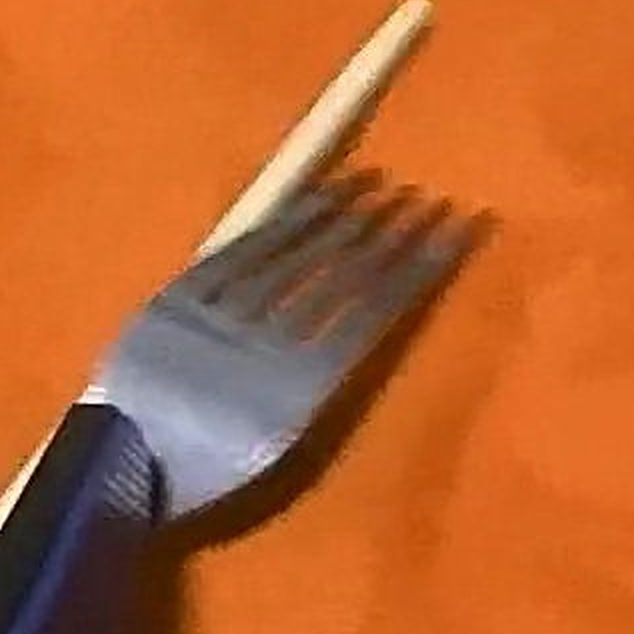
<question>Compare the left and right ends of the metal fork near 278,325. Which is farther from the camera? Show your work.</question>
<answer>Ends: right 438,180; left 117,467
Axis, left to right (right, down, forward): [0.57, -0.53, 0.63]
Result: Right.</answer>
